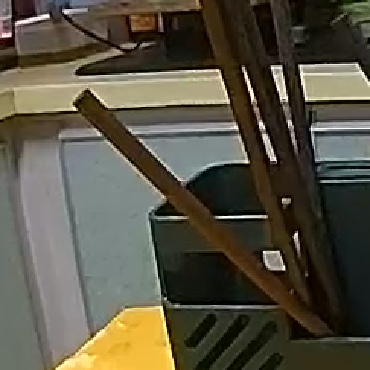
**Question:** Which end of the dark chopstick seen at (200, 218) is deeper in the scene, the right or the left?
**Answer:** right

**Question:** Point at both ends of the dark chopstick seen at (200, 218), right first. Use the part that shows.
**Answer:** (325, 338) and (79, 95)

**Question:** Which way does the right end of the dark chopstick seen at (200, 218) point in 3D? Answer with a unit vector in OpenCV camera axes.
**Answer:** x=0.69, y=0.68, z=0.25

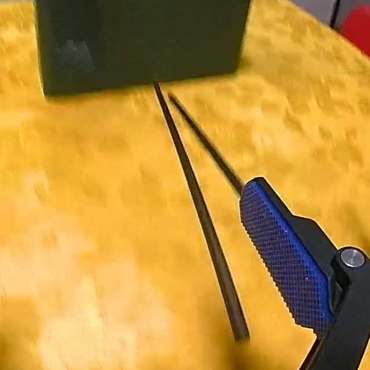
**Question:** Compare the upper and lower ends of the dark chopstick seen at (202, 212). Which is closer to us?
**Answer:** lower

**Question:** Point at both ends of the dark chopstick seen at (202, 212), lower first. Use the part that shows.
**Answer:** (243, 340) and (155, 84)

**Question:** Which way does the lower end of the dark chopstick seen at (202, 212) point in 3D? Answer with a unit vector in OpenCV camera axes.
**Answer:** x=0.25, y=0.74, z=-0.62

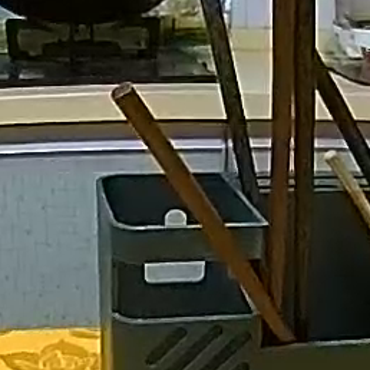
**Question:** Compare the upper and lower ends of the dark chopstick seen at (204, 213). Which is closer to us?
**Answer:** upper

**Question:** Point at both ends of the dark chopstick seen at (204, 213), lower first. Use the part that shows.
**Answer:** (287, 342) and (117, 87)

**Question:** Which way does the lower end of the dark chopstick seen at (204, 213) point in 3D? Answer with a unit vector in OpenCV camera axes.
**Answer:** x=0.45, y=0.68, z=0.58

